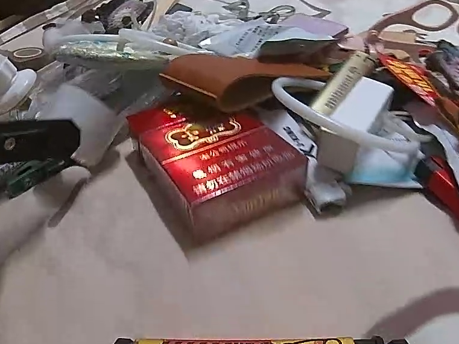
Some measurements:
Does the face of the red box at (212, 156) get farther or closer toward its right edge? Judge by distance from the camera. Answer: Closer.
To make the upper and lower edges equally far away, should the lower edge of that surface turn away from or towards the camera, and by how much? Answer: Turn it 55° away from the camera.
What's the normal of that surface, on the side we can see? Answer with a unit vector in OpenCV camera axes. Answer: x=-0.07, y=-0.79, z=-0.60
